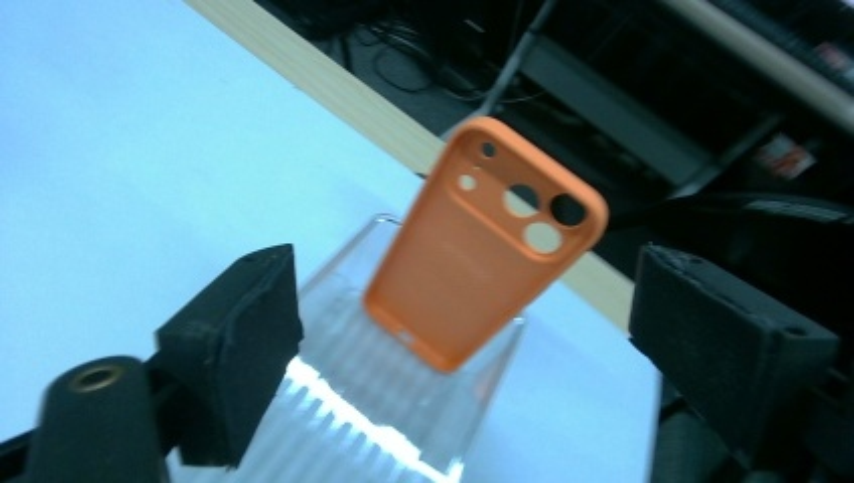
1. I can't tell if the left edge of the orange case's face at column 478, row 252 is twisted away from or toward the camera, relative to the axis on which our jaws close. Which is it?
away from the camera
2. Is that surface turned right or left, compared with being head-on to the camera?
left
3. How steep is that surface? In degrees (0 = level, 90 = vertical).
86°
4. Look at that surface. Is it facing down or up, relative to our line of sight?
down
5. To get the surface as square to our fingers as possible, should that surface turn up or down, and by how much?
turn it up by 15°
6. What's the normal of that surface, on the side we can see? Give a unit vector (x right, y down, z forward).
x=-0.46, y=0.48, z=-0.75
